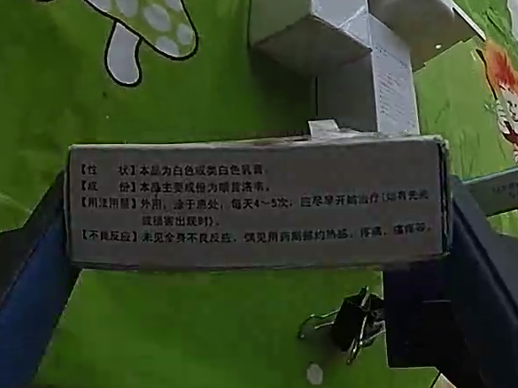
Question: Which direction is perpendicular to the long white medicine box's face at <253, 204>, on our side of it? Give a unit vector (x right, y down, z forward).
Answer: [-0.03, -0.04, -1.00]

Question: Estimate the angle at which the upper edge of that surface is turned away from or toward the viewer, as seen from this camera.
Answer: away from the viewer by 1 degree

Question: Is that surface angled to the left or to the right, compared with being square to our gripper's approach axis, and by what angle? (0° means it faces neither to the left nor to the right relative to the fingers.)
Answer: to the left by 3 degrees

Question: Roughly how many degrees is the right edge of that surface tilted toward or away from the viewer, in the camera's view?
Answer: toward the viewer by 2 degrees

